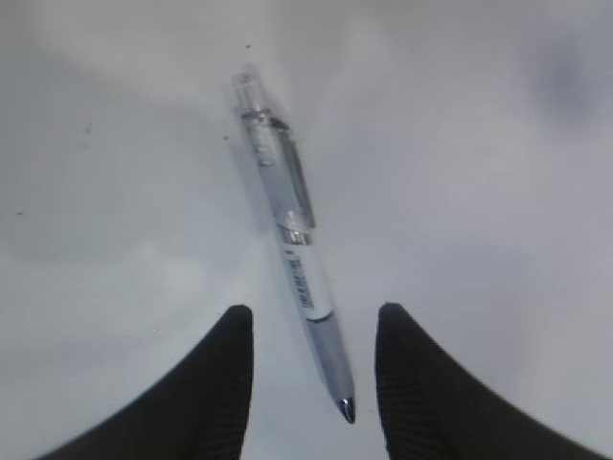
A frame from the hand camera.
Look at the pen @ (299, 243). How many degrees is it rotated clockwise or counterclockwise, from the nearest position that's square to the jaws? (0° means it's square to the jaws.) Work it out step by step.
Ends: upper (251, 71); lower (350, 423)
Axis, lower to upper (right, down, forward): [-0.25, -0.91, -0.33]
Fingers: [0.01, -0.39, 0.92]
Result: CCW by 15 degrees
